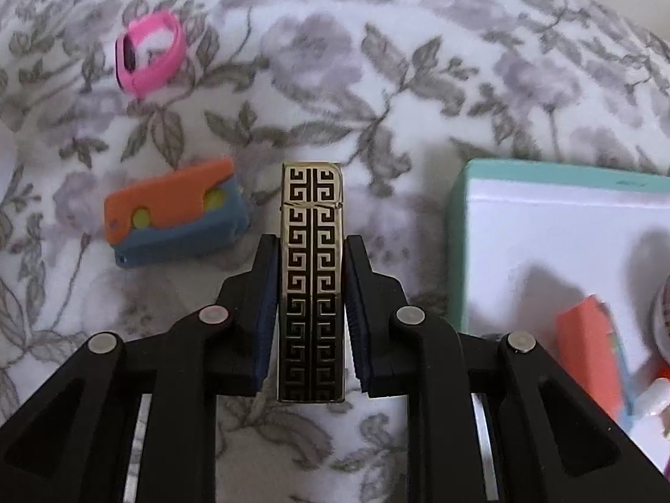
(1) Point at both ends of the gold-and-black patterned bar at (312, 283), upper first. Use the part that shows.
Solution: (310, 162) and (313, 402)
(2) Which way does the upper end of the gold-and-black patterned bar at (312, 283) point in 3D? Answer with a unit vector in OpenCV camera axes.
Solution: [-0.03, -0.98, 0.21]
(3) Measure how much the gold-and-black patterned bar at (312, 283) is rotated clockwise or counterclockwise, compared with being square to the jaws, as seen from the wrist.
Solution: CCW by 1 degree
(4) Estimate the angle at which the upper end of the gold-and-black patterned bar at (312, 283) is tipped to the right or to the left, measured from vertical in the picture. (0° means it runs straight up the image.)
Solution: left by 1 degree
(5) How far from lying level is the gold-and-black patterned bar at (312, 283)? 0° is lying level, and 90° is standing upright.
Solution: 3 degrees
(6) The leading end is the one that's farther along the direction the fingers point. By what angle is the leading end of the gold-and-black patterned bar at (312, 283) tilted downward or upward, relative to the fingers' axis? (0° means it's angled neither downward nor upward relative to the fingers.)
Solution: up by 47 degrees
